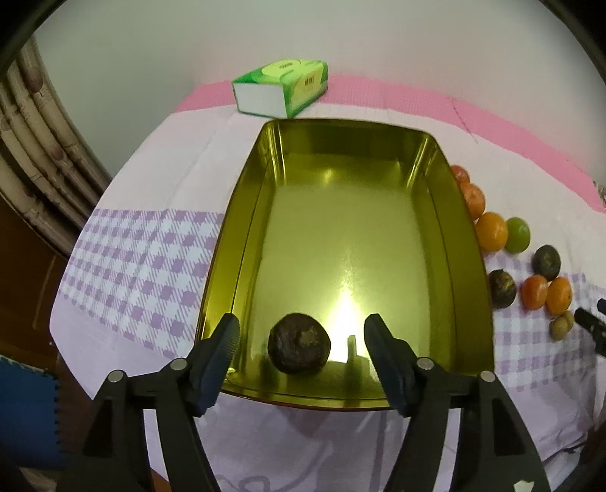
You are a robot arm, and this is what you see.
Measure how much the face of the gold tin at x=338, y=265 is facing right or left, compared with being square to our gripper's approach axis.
Left by 5 deg
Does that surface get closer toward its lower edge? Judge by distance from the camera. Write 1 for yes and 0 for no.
1
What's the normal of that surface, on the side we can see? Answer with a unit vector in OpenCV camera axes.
(-0.04, -0.49, -0.87)
